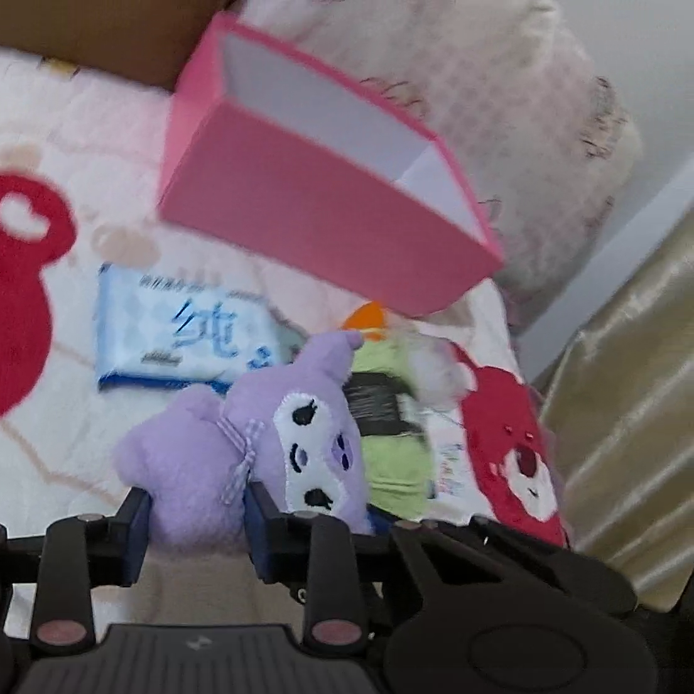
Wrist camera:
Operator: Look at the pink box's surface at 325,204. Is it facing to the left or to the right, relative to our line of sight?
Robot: Right.
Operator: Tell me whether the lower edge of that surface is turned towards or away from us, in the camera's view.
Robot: Away.
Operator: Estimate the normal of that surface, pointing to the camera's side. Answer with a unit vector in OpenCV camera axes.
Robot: [0.14, 0.85, -0.51]
